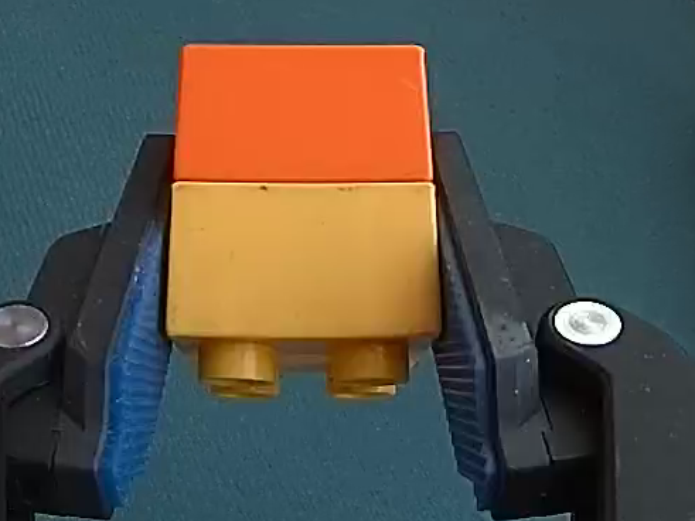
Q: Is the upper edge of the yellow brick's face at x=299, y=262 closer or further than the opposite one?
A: Further.
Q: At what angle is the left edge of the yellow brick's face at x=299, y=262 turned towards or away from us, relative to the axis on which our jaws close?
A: 0 deg.
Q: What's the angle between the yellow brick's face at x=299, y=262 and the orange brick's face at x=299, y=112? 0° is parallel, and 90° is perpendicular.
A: 6 deg.
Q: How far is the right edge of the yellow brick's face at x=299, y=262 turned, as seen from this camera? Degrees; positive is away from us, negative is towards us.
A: 0
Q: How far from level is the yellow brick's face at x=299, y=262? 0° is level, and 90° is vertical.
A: 17 deg.
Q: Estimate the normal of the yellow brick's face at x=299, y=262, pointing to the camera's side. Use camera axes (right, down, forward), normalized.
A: (0.05, -0.22, -0.97)
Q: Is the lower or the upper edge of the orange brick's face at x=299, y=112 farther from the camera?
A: The upper edge.
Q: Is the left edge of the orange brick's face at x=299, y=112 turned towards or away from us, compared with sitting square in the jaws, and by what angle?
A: 2 deg away from us.
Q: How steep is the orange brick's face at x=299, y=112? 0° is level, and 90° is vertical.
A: 12 deg.
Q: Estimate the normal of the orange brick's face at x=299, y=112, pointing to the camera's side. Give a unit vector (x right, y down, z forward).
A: (0.02, -0.32, -0.95)
